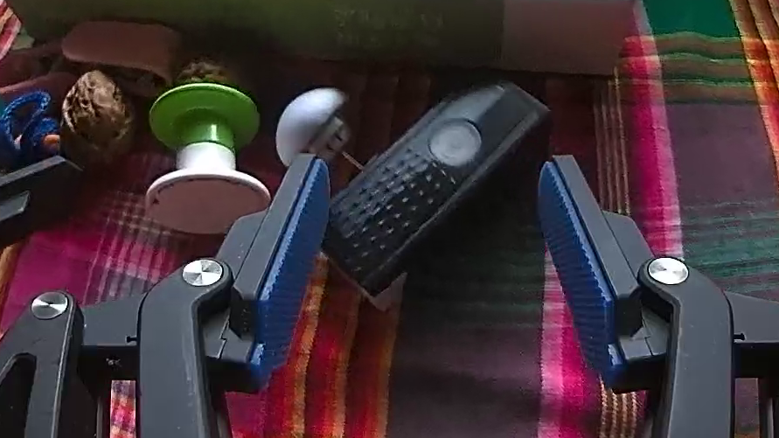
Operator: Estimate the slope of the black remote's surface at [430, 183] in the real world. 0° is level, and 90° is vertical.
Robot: 0 degrees
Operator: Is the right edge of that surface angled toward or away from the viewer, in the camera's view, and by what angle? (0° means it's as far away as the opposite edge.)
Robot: toward by 3 degrees
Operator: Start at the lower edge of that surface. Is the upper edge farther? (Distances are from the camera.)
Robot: yes
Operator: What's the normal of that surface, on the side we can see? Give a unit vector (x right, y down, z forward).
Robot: (-0.12, -0.38, -0.92)
